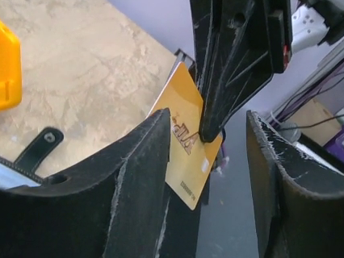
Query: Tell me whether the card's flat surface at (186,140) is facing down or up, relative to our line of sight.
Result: down
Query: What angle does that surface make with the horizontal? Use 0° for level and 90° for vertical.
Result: 48 degrees
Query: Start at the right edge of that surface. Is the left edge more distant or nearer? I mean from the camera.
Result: nearer
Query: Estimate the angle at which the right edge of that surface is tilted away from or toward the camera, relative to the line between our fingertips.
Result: away by 63 degrees
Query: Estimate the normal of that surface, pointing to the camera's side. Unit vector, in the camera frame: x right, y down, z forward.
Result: x=0.81, y=0.17, z=-0.55
